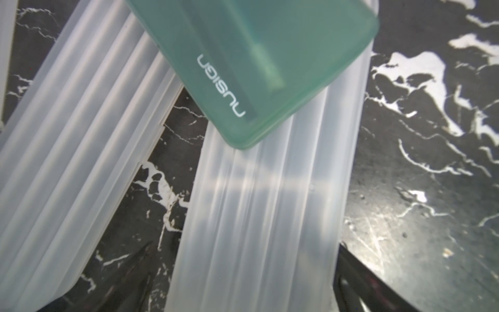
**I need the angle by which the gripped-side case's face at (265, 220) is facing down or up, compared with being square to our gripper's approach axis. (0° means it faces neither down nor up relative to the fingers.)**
33° up

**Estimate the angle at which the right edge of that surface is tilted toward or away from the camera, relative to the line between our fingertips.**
4° toward

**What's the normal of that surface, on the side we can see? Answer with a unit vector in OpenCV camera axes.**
(-0.05, -0.08, -1.00)

